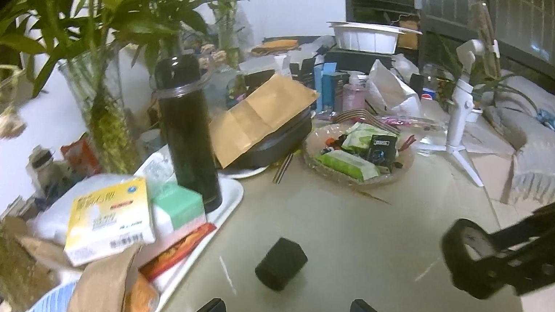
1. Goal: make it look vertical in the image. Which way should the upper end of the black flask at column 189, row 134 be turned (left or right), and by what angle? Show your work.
Ends: upper column 174, row 54; lower column 208, row 213
Result: Turn it right by 12°
